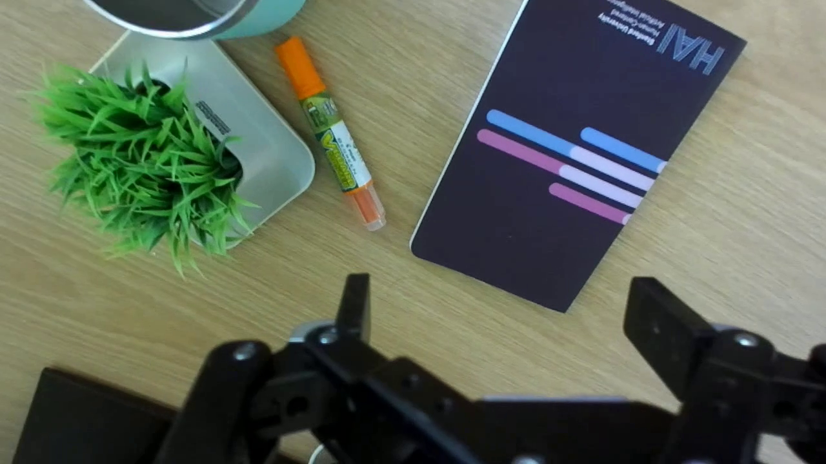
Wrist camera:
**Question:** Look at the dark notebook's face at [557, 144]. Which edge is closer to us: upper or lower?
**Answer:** Upper.

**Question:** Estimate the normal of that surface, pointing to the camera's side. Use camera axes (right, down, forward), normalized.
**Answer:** x=-0.04, y=0.39, z=-0.92

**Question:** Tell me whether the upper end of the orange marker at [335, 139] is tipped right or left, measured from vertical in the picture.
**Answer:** Left.

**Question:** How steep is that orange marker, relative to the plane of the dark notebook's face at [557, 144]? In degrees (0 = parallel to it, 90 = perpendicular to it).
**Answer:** 0°.

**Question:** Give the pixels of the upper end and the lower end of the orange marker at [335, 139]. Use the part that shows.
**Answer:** [285, 40] and [379, 228]

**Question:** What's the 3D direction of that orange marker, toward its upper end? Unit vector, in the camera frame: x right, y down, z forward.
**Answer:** x=-0.40, y=-0.85, z=-0.34

